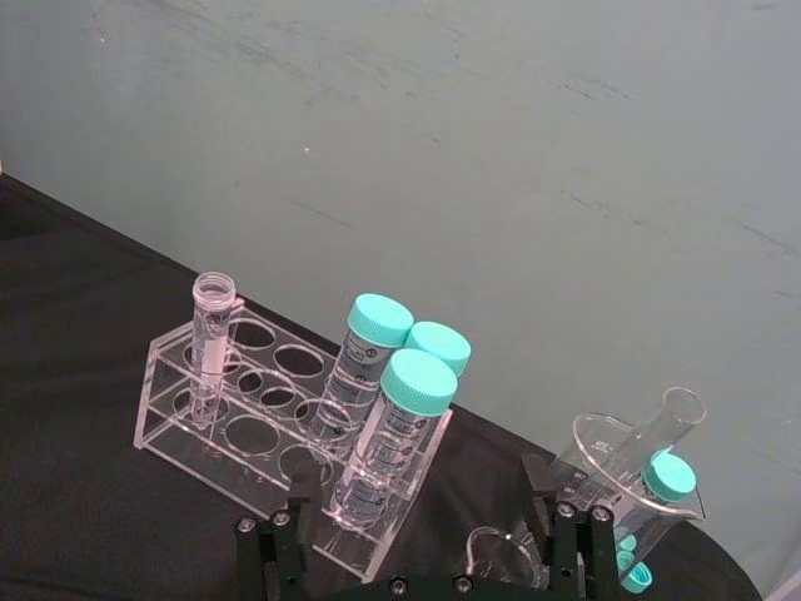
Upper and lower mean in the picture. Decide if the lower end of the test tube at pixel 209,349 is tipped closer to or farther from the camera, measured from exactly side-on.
farther
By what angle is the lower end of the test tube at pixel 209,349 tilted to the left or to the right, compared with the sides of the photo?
6 degrees left
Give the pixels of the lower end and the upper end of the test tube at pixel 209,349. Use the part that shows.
200,428 and 217,272
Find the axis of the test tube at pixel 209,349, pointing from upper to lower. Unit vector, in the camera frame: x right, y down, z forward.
x=-0.31, y=0.73, z=0.61
